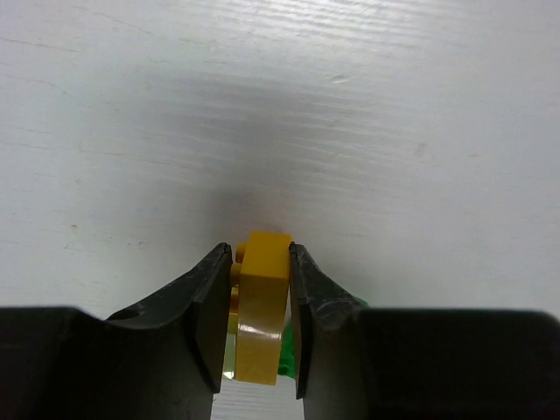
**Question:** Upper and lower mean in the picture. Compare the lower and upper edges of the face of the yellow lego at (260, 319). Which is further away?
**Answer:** lower

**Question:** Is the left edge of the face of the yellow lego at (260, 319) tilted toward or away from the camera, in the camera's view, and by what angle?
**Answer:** 4° away

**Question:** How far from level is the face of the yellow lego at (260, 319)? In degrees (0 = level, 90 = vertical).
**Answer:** 2°

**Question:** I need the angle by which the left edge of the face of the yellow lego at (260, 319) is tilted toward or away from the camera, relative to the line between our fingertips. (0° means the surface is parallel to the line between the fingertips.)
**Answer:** 1° away

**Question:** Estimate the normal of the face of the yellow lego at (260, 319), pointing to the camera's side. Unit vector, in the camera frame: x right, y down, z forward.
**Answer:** x=-0.01, y=0.43, z=-0.90

